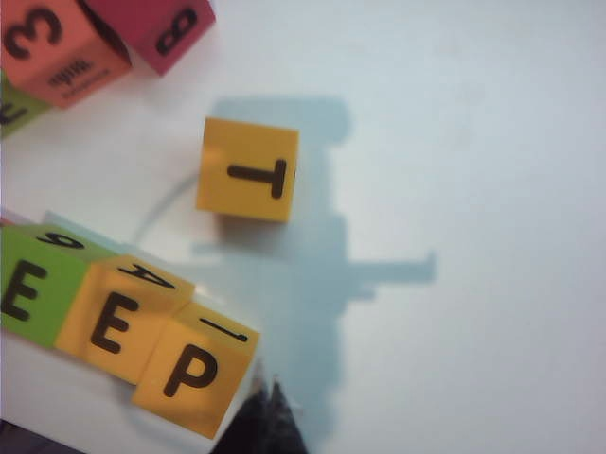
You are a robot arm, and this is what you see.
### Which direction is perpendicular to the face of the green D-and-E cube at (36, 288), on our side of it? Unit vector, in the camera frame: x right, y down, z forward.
x=0.02, y=0.03, z=-1.00

